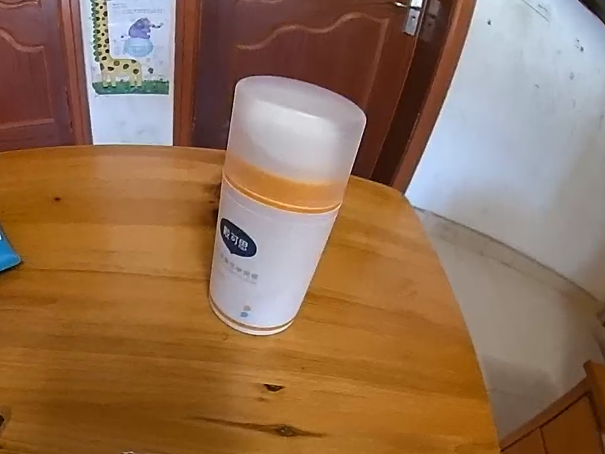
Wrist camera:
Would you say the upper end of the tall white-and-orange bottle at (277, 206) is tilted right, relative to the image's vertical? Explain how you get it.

Ends: upper (302, 81); lower (246, 332)
Result: Yes

